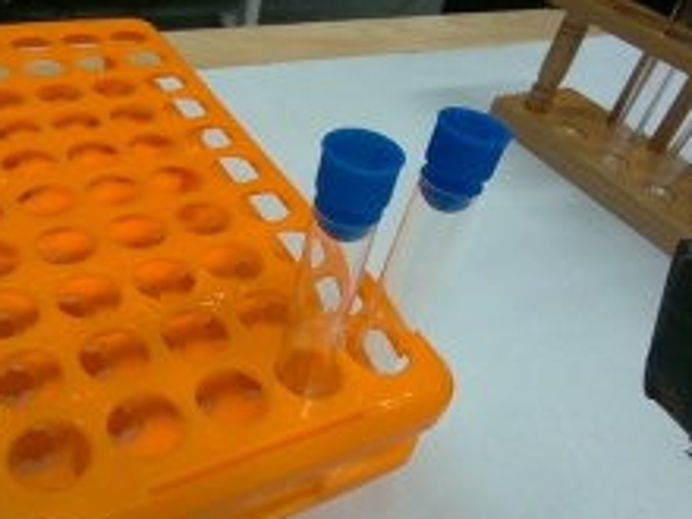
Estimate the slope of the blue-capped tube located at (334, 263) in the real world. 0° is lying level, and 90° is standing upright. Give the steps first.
Ends: upper (369, 131); lower (298, 395)
Axis, lower to upper (right, down, forward): x=0.20, y=-0.71, z=-0.68
Up: x=0.23, y=-0.74, z=-0.63
Result: 86°
